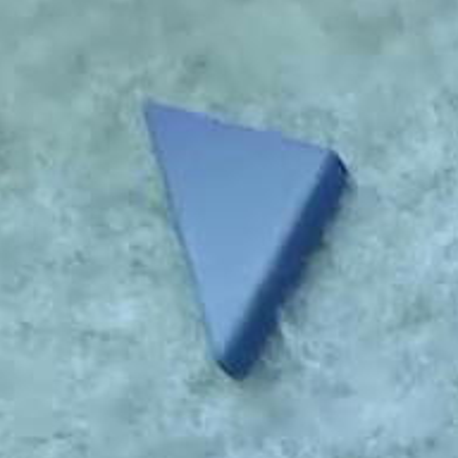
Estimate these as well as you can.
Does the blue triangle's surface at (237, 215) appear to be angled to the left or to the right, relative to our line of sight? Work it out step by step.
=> Normal (right, down, forward): [-0.49, -0.49, -0.72]
Result: Left
